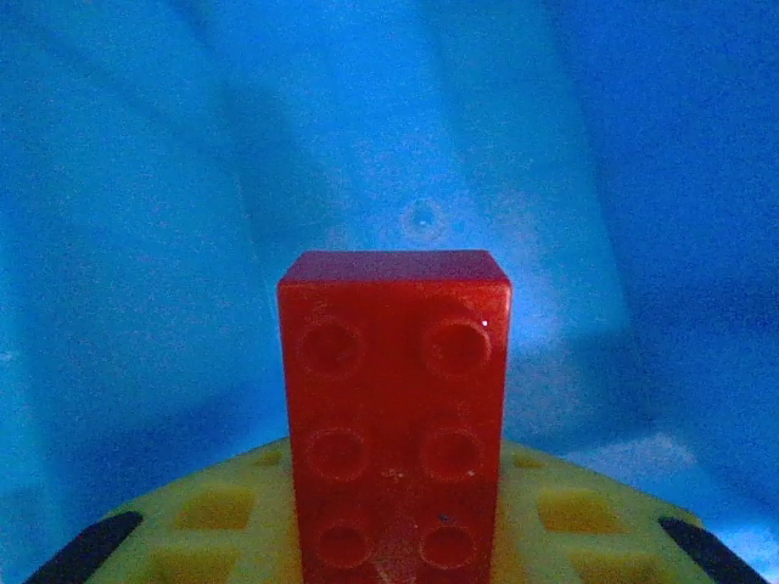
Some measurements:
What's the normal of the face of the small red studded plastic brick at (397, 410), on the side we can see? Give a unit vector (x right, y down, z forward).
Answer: [-0.01, 0.25, -0.97]
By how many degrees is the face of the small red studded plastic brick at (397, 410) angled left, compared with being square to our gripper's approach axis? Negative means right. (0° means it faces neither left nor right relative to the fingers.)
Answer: -1
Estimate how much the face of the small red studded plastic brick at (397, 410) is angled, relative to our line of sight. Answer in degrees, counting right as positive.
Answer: 0
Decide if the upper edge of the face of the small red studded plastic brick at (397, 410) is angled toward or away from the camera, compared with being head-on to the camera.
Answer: toward
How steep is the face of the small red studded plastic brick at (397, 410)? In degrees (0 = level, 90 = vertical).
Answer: 15 degrees
